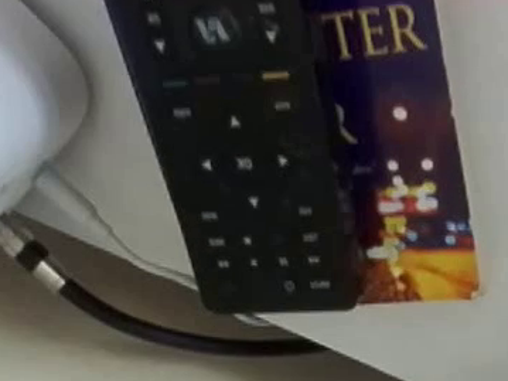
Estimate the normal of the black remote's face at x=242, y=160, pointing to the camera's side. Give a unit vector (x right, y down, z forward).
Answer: (-0.31, 0.35, -0.88)
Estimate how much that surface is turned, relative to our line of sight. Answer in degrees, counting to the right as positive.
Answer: -20
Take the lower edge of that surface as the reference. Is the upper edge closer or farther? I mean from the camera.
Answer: closer
